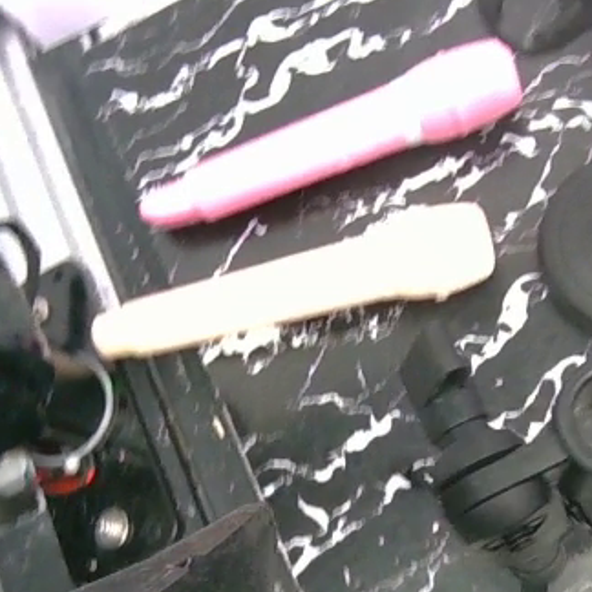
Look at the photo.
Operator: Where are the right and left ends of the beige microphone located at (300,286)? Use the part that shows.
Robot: (491,236) and (93,342)
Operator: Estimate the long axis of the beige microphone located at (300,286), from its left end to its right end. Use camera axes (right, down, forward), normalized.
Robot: (0.90, -0.25, -0.36)
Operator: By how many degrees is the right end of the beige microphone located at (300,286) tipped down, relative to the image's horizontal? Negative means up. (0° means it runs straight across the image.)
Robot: -15
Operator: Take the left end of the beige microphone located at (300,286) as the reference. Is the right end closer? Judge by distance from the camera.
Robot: yes
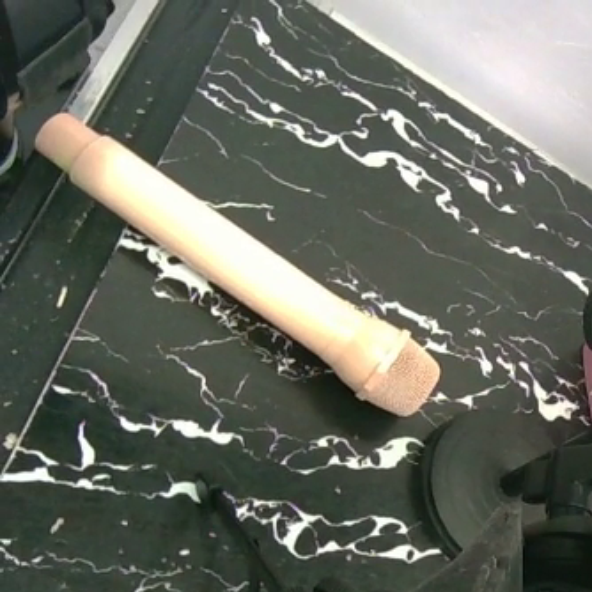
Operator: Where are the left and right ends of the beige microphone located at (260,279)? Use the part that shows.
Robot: (42,127) and (428,396)
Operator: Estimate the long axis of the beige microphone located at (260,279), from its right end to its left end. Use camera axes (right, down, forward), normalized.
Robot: (-0.80, -0.58, 0.14)
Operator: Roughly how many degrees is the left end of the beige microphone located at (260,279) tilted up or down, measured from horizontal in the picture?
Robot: up by 35 degrees
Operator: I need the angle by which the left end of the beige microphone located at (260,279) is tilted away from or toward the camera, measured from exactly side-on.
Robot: away by 11 degrees
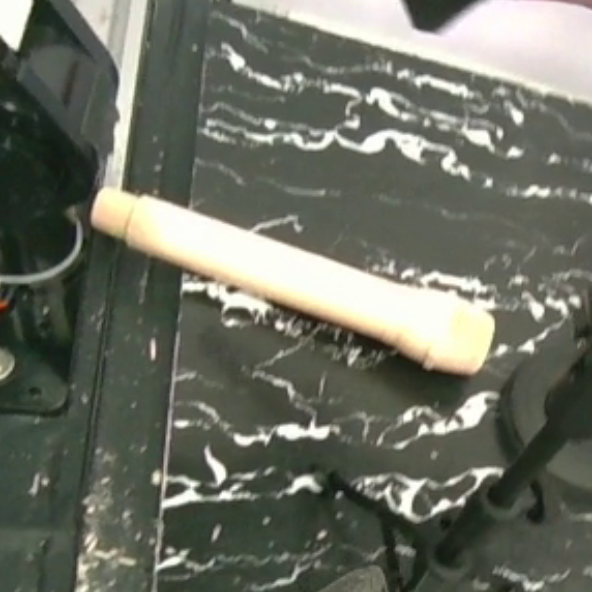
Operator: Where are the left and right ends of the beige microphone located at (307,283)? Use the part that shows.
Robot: (94,204) and (488,351)
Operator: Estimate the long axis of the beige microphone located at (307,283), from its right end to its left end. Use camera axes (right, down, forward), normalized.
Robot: (-0.93, -0.33, 0.18)
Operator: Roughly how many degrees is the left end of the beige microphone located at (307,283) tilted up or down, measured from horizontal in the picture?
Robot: up by 20 degrees
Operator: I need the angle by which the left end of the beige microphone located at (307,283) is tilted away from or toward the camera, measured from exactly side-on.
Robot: away by 10 degrees
